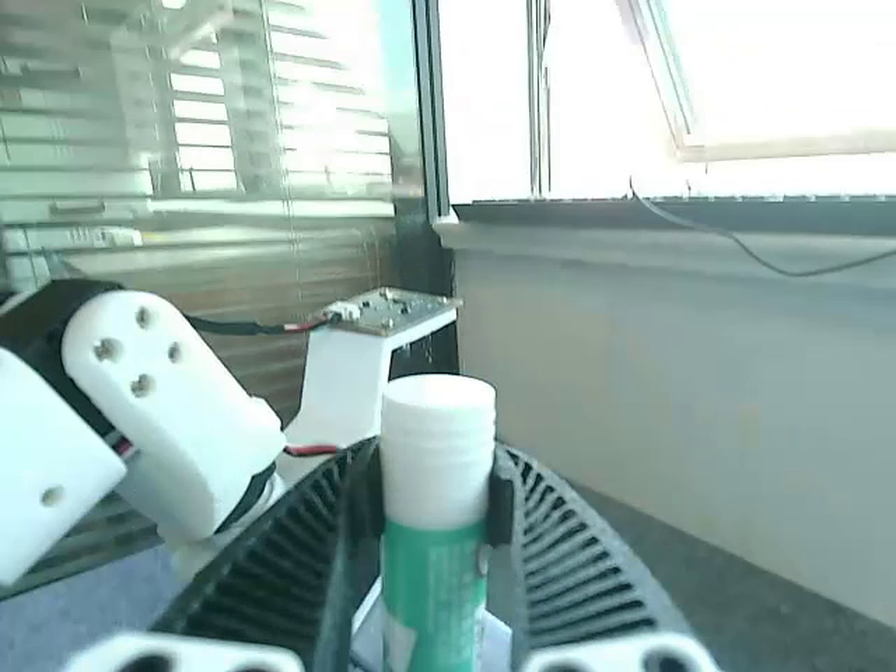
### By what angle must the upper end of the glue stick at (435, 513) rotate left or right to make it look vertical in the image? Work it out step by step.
Ends: upper (436, 375); lower (435, 671)
Result: 0°

